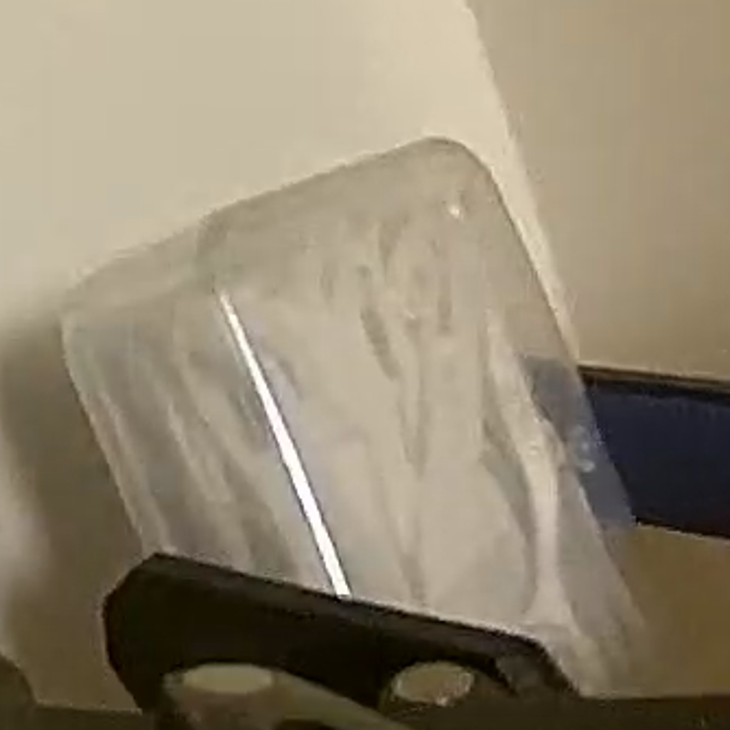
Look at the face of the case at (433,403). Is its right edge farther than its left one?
Yep

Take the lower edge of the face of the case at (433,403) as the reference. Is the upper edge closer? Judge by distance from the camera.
Nope

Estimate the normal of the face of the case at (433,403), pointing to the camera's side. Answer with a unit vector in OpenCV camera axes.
(0.61, -0.29, -0.74)

